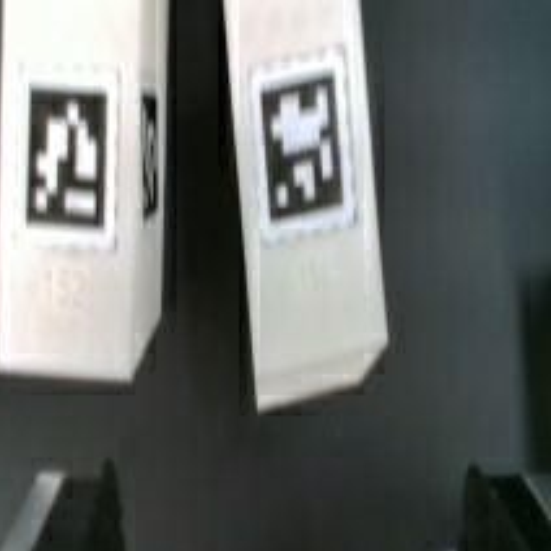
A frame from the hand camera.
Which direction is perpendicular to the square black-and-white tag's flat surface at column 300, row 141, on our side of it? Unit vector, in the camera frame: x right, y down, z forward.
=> (0.05, -0.05, -1.00)
